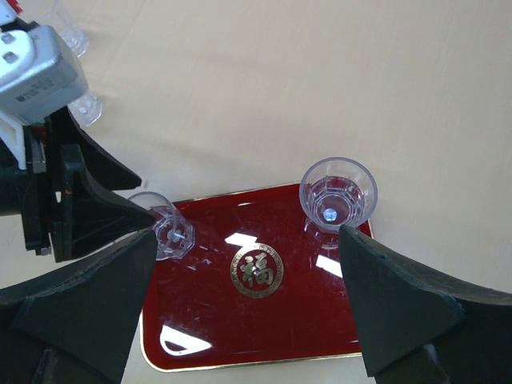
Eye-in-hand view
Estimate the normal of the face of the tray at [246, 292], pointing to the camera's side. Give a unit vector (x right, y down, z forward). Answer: (-0.16, -0.29, -0.94)
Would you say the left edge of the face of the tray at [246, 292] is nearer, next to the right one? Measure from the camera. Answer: No
